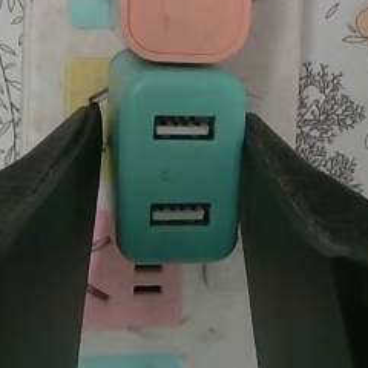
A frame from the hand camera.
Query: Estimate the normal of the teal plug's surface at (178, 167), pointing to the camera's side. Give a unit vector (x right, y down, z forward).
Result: [0.16, 0.31, -0.94]
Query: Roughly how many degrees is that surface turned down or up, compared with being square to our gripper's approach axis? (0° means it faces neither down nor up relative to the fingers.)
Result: Up by 44°
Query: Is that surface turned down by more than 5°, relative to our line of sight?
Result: Yes
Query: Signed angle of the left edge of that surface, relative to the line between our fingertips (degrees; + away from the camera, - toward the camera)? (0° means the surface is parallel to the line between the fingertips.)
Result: -8
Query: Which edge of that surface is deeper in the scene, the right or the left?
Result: Right
